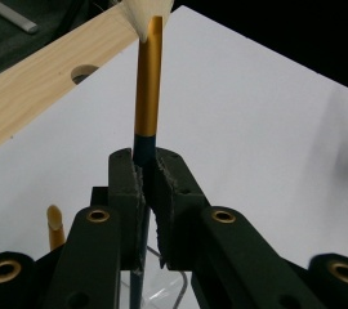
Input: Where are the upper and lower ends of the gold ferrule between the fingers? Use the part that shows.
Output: <153, 17> and <145, 136>
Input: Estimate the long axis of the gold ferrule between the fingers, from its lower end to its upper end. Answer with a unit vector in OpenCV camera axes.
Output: (0.09, -0.96, -0.28)
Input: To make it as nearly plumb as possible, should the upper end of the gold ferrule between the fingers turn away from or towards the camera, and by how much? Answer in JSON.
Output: {"turn": "towards", "degrees": 37}
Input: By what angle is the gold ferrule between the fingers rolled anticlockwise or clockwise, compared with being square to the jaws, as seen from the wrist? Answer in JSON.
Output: {"direction": "clockwise", "degrees": 2}
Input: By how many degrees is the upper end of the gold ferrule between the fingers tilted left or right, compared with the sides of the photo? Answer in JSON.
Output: {"direction": "right", "degrees": 4}
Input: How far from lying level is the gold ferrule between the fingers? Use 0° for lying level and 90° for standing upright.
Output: 51 degrees
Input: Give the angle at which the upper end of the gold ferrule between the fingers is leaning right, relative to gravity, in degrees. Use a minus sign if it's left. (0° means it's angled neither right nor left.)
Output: -18
